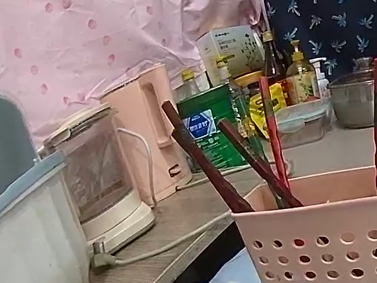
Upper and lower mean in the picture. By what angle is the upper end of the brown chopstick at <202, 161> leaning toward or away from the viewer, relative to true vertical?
Away by 3°.
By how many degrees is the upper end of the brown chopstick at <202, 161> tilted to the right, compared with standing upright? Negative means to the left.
-18
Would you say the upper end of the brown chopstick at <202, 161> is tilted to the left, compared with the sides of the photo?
Yep.
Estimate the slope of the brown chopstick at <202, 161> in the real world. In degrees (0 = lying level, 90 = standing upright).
72°.
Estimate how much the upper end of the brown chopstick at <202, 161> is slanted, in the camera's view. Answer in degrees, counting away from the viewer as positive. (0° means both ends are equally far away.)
-7
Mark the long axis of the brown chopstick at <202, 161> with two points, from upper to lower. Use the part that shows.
<161, 104> and <247, 217>
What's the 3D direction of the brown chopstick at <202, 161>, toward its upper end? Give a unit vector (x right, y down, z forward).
[-0.63, -0.78, -0.05]
